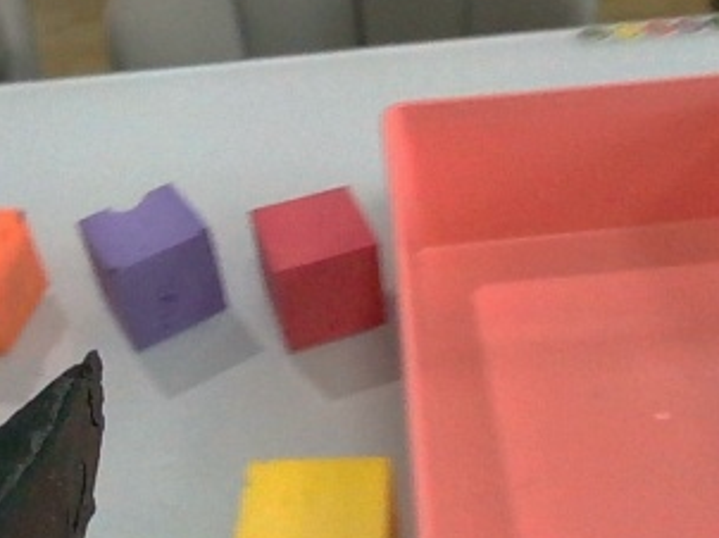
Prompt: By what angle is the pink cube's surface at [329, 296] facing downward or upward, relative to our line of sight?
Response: Down by 36°.

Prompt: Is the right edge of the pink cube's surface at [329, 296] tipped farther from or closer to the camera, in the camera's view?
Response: Farther.

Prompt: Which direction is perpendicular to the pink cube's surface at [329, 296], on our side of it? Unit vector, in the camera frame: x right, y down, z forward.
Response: (0.28, 0.55, -0.78)

